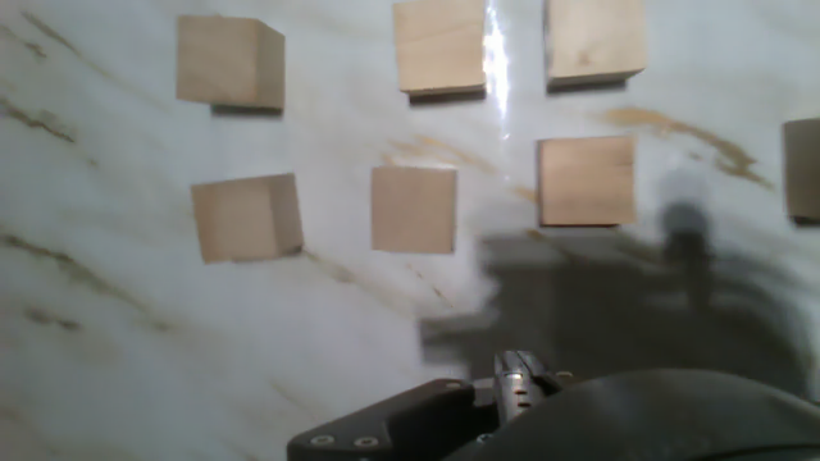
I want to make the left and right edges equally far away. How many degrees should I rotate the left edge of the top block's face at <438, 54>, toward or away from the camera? turn it toward the camera by 6°
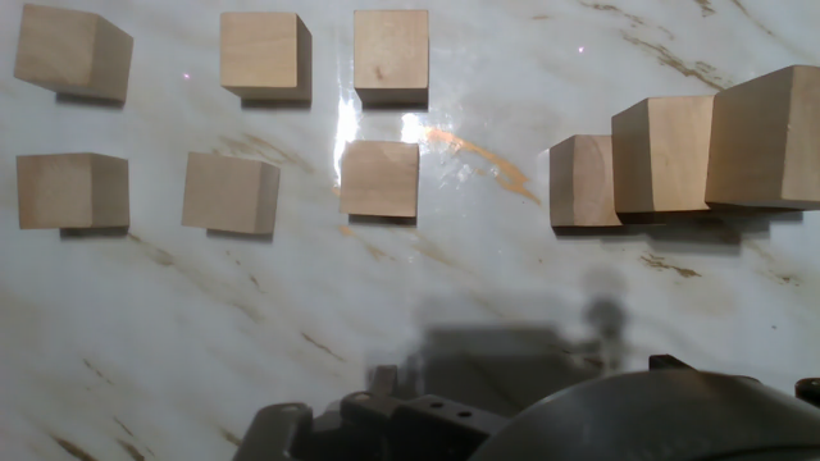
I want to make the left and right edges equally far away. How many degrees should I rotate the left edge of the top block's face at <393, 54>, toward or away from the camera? turn it toward the camera by 4°
